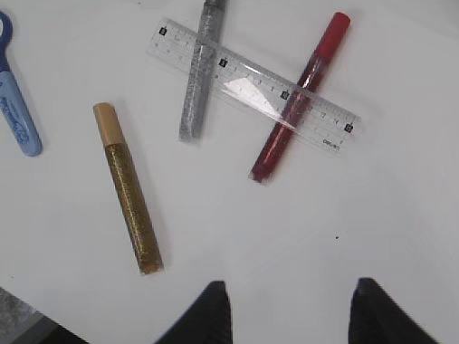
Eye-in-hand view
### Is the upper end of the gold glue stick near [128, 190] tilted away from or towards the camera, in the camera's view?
away

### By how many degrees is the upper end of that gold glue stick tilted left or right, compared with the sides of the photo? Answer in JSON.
{"direction": "left", "degrees": 17}

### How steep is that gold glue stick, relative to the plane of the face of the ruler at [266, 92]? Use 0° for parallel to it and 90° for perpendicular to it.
3 deg

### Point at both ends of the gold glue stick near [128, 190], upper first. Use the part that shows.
[102, 103] and [153, 273]

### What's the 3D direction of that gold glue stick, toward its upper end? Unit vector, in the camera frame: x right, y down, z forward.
[-0.29, -0.94, 0.17]

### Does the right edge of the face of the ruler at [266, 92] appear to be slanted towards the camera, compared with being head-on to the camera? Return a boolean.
true

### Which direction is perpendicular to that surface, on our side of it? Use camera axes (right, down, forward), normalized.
[-0.29, -0.03, -0.96]

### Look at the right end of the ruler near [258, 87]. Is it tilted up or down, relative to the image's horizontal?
down

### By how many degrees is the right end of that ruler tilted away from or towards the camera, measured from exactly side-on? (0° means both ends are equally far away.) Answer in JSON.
{"direction": "towards", "degrees": 18}

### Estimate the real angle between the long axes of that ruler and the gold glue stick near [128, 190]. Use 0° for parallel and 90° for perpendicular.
41 deg

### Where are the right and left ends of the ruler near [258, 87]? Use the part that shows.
[351, 140] and [156, 28]

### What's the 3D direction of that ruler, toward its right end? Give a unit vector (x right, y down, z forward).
[0.83, 0.50, -0.26]

